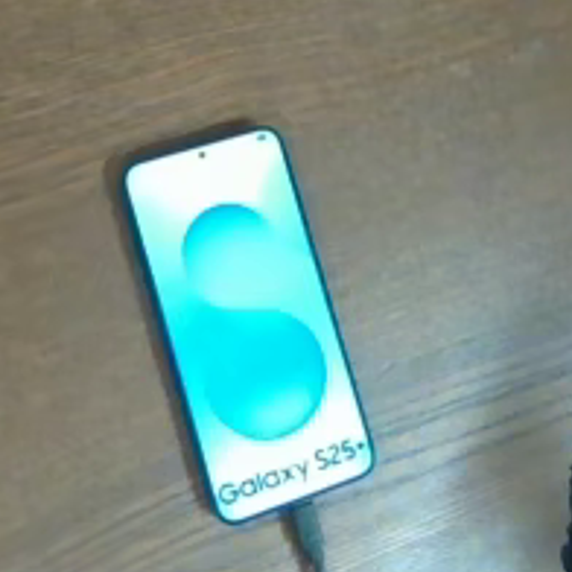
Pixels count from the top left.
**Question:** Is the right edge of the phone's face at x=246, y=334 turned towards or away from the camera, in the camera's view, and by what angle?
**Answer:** 17 degrees away.

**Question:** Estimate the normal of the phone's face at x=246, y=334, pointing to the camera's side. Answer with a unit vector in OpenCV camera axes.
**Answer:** [0.33, 0.02, -0.94]

